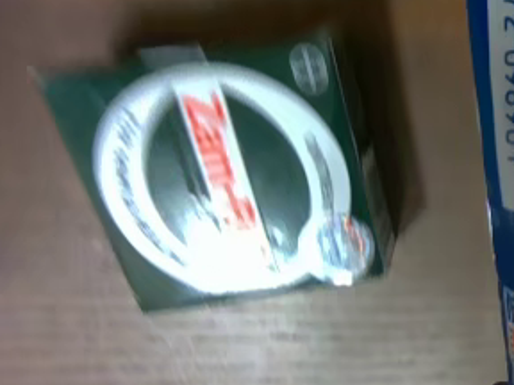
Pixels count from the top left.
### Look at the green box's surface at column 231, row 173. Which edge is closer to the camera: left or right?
right

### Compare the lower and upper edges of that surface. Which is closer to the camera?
upper

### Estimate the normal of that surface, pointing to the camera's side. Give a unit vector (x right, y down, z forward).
[-0.31, 0.29, -0.91]

